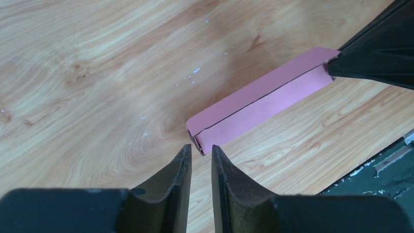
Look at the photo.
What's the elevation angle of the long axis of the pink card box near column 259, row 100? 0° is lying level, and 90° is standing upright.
4°

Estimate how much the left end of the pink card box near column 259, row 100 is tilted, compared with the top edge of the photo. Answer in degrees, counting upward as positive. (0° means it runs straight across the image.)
-30

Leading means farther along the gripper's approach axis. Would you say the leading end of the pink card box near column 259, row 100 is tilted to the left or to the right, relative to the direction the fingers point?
right

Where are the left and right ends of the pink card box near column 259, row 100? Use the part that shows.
column 191, row 140 and column 340, row 53

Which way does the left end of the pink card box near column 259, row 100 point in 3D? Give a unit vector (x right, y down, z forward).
x=-0.86, y=0.51, z=-0.02

